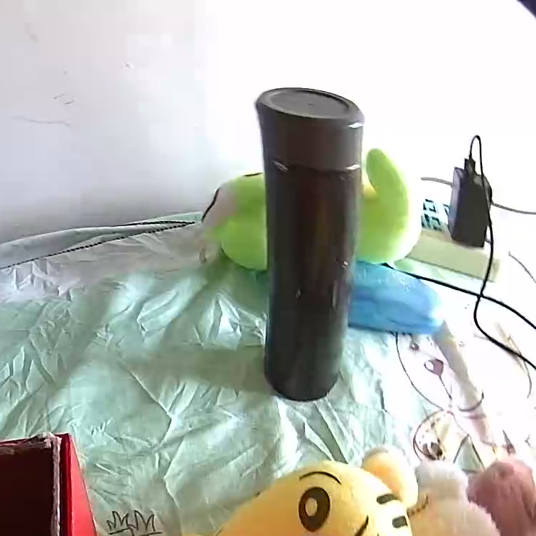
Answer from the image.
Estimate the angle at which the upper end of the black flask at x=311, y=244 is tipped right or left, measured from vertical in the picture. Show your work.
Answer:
Ends: upper x=309, y=89; lower x=293, y=399
Result: 3 deg right.
